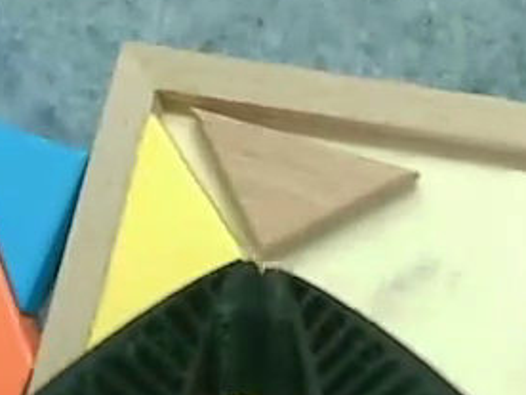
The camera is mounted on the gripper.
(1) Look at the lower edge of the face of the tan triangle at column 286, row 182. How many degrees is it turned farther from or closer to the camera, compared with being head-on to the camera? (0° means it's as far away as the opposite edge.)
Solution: Closer by 12°.
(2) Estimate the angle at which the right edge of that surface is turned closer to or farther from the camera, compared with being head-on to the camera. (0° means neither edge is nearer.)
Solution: Closer by 8°.
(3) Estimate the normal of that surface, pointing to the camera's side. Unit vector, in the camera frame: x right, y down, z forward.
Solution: x=-0.15, y=-0.20, z=-0.97
